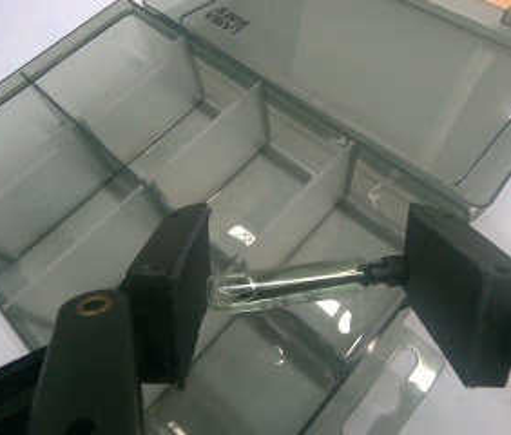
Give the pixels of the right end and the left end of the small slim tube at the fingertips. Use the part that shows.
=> (368,274) and (208,298)
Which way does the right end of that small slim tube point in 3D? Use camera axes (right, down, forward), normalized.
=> [0.99, -0.15, -0.01]
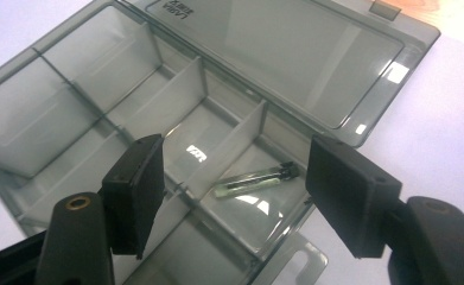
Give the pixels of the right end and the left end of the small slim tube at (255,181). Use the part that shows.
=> (300,168) and (212,193)
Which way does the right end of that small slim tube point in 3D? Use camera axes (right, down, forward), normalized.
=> [0.96, -0.26, 0.11]
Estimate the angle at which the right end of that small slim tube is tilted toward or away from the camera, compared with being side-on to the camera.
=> Away by 9 degrees.
